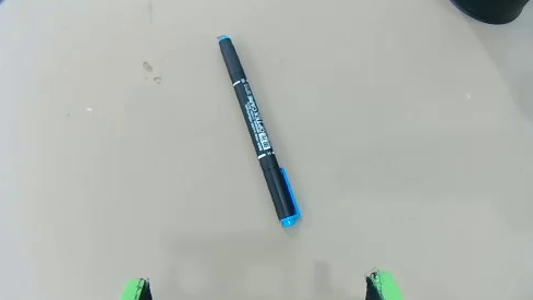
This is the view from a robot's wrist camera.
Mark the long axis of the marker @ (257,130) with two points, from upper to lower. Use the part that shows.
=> (222,35) and (292,225)
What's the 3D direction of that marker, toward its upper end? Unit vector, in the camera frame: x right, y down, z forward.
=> [-0.34, -0.92, 0.21]
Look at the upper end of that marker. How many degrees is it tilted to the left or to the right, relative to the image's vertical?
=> left by 20 degrees
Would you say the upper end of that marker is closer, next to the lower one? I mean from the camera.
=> no
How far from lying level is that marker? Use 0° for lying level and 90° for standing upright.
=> 1 degree
